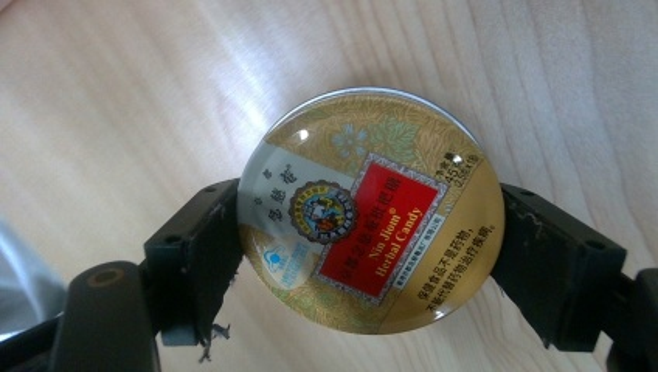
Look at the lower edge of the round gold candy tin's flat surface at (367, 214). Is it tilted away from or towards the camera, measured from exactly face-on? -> Away
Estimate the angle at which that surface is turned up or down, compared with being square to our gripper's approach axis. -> 1° down
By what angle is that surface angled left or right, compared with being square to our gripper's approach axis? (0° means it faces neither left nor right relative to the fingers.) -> 6° left
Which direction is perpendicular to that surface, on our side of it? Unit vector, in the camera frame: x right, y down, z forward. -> [-0.10, 0.31, -0.95]
